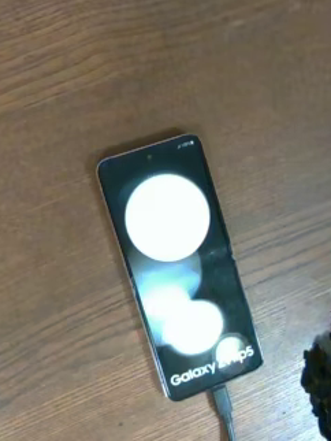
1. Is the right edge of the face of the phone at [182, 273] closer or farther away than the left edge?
Farther away
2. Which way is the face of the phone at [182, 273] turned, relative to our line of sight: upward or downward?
Downward
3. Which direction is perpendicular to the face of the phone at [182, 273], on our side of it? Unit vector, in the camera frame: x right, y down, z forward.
[0.27, 0.07, -0.96]
